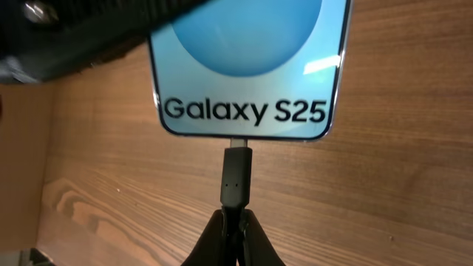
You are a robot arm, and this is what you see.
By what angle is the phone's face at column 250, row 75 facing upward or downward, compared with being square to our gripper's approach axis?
2° upward.

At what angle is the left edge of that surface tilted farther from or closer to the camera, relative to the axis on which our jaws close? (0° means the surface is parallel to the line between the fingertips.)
7° farther from the camera.

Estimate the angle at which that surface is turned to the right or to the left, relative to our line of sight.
4° to the left.

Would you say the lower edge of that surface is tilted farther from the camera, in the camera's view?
Yep.

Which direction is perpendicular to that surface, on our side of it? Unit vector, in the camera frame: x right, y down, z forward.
[-0.12, 0.38, -0.92]

